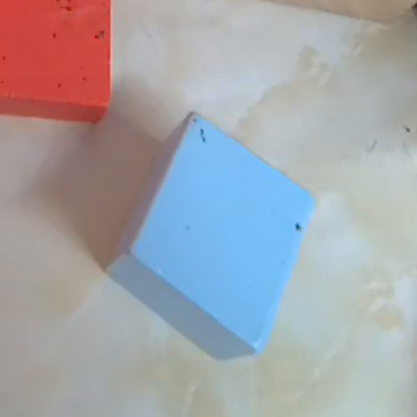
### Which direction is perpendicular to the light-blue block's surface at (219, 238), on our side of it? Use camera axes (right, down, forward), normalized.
x=0.25, y=-0.14, z=-0.96

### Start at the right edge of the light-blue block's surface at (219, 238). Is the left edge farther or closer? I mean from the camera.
closer

